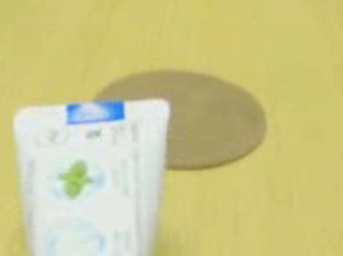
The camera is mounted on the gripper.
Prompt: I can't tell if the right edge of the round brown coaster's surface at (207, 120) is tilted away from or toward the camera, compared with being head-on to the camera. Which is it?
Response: away

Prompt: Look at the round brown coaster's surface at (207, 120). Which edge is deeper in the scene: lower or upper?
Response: upper

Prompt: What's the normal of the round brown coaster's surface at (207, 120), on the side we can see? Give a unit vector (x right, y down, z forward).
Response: [0.08, -0.80, -0.60]

